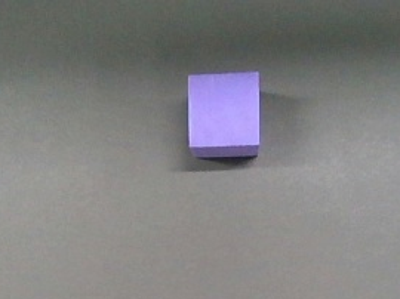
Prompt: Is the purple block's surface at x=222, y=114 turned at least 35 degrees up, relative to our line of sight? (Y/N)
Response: N

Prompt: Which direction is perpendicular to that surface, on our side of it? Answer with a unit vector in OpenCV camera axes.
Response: x=-0.02, y=-0.19, z=-0.98

